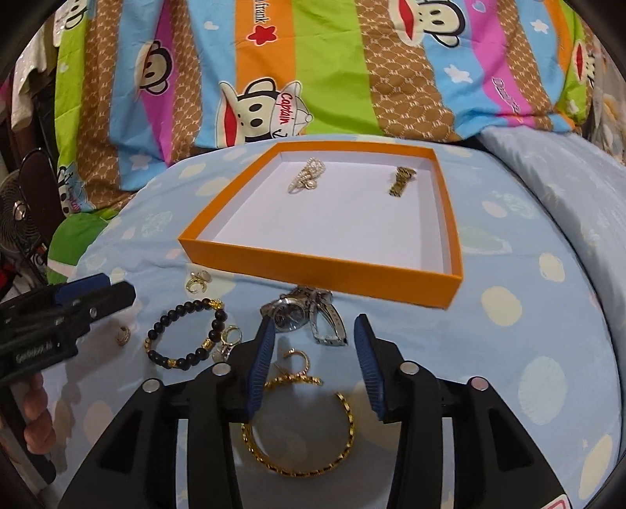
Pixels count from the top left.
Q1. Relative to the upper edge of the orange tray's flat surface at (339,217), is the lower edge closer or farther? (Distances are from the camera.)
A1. closer

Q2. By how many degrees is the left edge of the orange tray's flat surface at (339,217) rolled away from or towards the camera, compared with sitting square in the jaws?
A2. away from the camera by 8°

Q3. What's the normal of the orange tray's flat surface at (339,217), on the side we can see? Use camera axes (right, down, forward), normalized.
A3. x=-0.14, y=-0.69, z=-0.71

